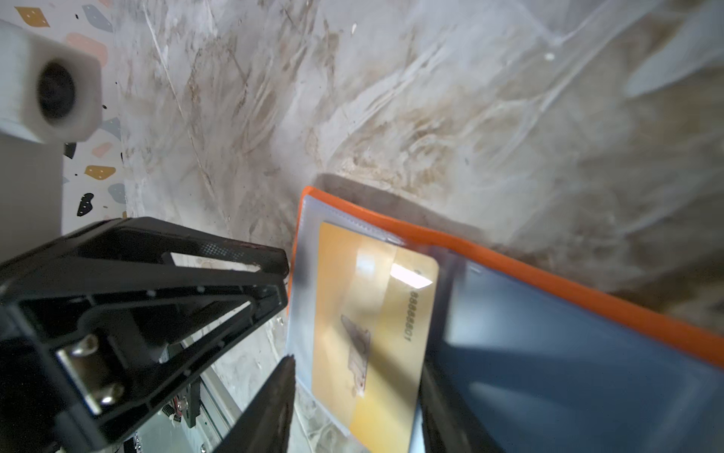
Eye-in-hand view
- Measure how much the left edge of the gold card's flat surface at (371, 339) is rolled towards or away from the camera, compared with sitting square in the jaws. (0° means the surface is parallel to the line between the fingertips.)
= away from the camera by 41°
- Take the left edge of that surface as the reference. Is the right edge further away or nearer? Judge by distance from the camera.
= nearer
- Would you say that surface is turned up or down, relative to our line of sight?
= down
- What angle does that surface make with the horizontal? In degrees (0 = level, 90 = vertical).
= 1°
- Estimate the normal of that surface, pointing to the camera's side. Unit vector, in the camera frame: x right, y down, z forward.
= (-0.63, 0.09, -0.77)
